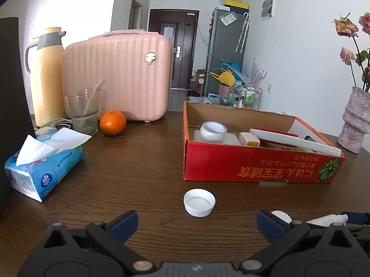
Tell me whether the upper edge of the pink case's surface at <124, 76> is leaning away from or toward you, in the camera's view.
Toward.

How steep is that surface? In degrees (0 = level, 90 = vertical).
90 deg.

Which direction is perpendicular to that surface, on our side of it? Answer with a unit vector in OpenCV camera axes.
(0.05, 0.45, -0.89)

